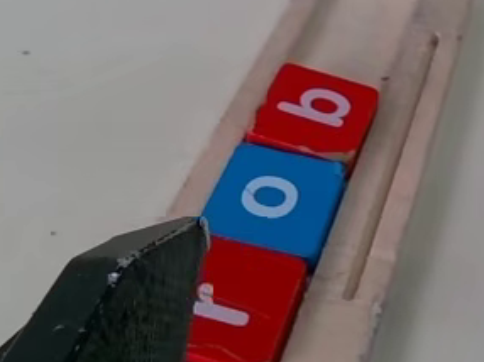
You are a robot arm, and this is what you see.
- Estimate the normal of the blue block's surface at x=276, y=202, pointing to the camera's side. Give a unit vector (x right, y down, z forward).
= [-0.04, -0.62, -0.78]
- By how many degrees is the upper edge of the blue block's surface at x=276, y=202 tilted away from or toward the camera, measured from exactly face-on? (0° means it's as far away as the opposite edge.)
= away from the camera by 37 degrees
